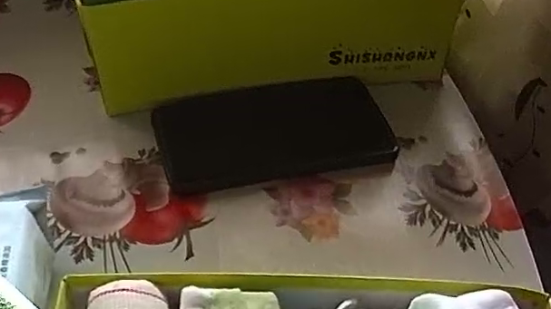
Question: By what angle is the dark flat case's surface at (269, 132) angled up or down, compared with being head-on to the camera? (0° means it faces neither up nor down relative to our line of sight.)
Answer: Up by 42 degrees.

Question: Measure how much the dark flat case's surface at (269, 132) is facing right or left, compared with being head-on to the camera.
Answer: Right by 5 degrees.

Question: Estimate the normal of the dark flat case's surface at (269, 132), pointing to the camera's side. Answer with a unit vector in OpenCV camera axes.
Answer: x=0.08, y=-0.64, z=-0.76

